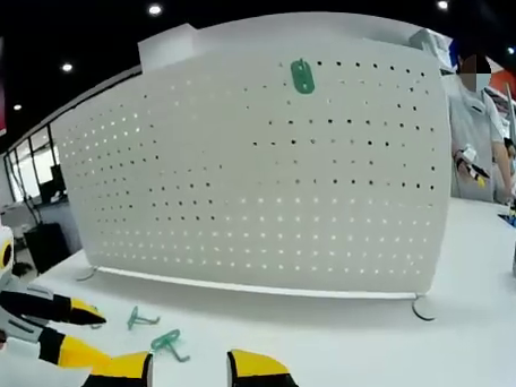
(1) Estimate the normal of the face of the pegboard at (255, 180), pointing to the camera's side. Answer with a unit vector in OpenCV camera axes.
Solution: (-0.18, 0.24, -0.95)
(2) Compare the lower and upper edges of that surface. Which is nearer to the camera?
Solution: Upper.
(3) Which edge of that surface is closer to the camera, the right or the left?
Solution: Right.
